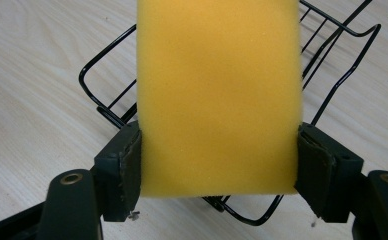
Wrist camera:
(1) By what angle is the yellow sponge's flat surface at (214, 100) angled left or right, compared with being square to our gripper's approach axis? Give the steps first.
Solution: Normal (right, down, forward): [-0.03, 0.06, -1.00]
Fingers: [0.01, -0.31, 0.95]
Result: 1 degree left
